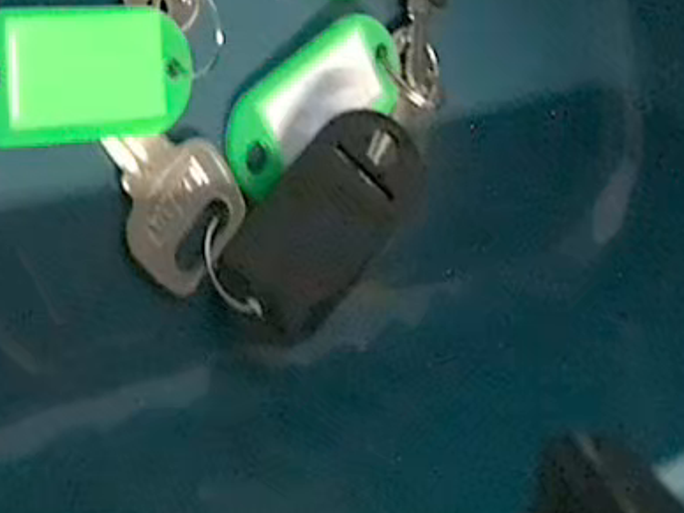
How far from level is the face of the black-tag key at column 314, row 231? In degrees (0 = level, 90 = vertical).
9°

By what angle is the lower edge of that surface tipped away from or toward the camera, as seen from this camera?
toward the camera by 3°

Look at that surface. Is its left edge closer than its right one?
yes

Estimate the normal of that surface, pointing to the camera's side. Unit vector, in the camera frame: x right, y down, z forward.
x=0.65, y=-0.03, z=-0.76

